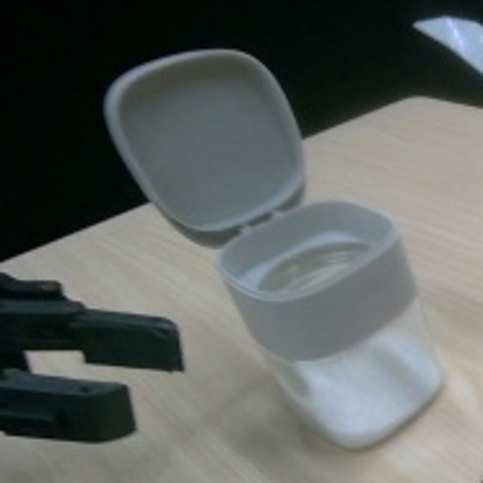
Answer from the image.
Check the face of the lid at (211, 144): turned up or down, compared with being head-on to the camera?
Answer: Down
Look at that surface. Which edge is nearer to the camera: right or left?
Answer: Left
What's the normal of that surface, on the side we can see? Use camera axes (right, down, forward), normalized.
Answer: [0.42, 0.25, -0.87]
